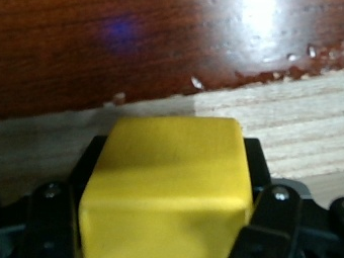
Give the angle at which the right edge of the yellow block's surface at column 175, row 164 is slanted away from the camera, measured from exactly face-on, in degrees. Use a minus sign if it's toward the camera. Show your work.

Normal (right, down, forward): [-0.03, -0.85, -0.52]
Result: -3

